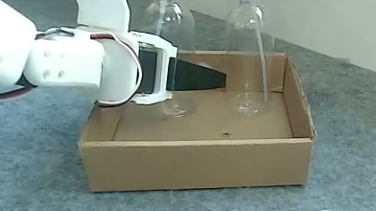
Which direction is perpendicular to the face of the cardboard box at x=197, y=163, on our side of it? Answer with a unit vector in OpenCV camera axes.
(-0.05, 0.54, -0.84)
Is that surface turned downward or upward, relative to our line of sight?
downward
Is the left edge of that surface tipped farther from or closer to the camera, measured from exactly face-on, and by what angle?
farther from the camera by 2°
